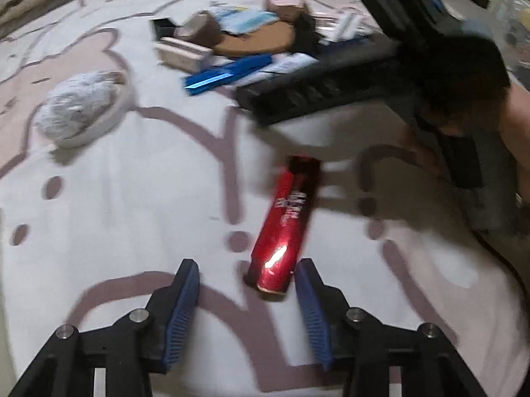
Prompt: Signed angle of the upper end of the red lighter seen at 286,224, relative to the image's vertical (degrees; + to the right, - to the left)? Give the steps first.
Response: Ends: upper 307,156; lower 263,291
Result: 18

